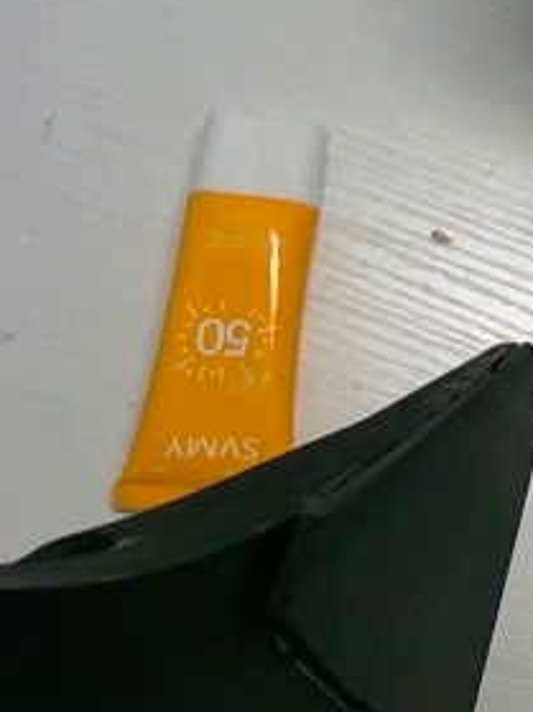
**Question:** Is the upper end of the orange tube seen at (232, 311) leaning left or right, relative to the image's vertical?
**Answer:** Right

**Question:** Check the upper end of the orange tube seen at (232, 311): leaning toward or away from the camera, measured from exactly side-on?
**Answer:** Away

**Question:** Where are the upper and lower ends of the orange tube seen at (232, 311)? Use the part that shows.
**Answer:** (262, 116) and (202, 514)

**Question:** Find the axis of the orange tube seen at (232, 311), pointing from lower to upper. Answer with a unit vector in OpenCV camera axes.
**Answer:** [0.10, -0.98, 0.14]

